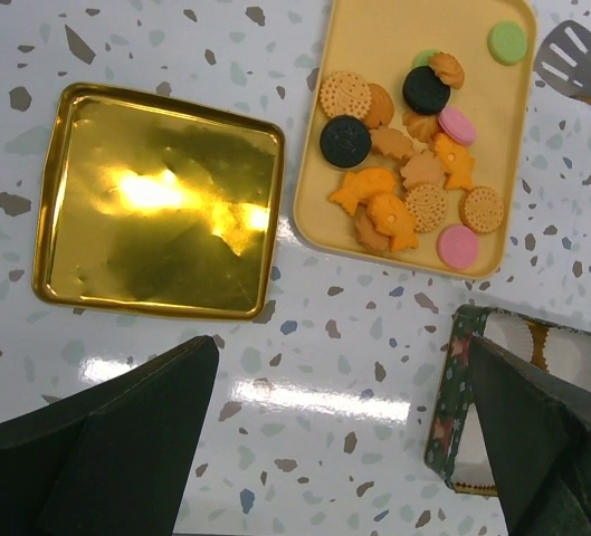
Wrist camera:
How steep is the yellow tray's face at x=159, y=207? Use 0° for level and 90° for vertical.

1 degree

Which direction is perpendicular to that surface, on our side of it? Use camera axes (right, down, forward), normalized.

x=0.14, y=-0.03, z=-0.99

